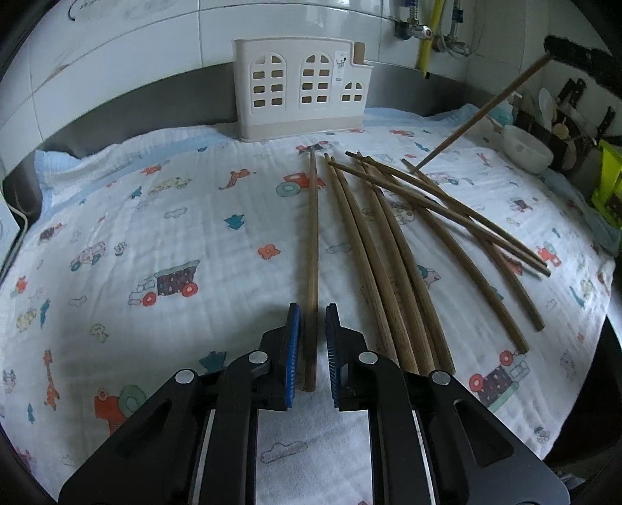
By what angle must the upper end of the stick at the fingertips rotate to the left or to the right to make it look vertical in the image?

turn it to the left by 1 degree

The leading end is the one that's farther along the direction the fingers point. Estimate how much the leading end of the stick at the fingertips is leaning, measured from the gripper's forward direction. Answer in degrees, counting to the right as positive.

1

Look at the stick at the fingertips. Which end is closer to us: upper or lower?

the lower end

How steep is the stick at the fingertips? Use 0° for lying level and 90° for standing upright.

0 degrees

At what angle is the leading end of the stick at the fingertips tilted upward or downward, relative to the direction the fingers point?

upward by 33 degrees

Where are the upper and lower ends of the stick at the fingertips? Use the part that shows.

(314,149) and (310,391)

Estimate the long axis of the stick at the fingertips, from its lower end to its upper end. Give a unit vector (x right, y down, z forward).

[0.02, -0.75, 0.66]

